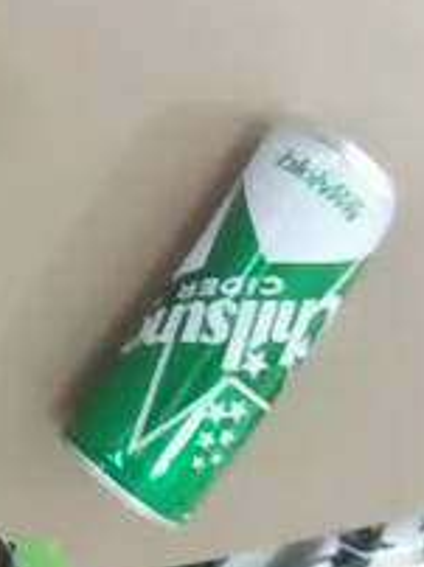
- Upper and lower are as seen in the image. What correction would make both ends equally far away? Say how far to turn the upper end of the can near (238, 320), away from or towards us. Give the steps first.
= Ends: upper (348, 140); lower (116, 492)
Axis, lower to upper (right, down, forward): x=0.57, y=-0.82, z=0.06
Result: Turn it towards us by 3°.
